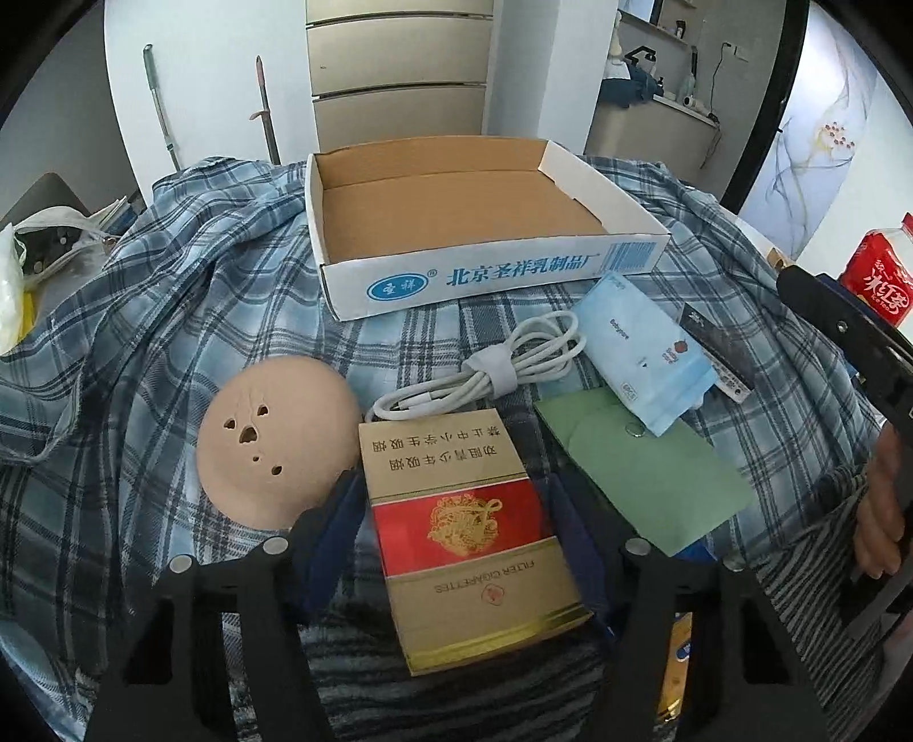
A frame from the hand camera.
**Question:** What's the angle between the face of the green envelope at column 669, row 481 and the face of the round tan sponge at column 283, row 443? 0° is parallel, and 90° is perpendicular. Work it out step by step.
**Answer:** Normal (right, down, forward): [-0.04, -0.79, -0.62]
Other normal: [0.08, -0.55, -0.83]
Result: 20 deg.

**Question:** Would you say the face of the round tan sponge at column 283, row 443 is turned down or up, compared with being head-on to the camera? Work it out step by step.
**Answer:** Normal (right, down, forward): [0.08, -0.55, -0.83]
Result: Up.

